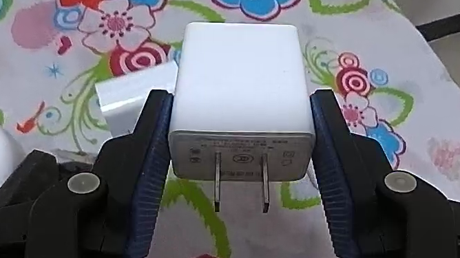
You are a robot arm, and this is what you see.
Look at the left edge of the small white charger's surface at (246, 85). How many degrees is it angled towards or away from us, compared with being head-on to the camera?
towards by 3 degrees
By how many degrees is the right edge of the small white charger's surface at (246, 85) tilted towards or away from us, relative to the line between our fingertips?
away by 1 degree
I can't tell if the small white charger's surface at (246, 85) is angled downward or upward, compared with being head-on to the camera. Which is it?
up
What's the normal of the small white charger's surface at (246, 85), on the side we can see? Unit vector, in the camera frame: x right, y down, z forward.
x=0.01, y=-0.56, z=-0.83
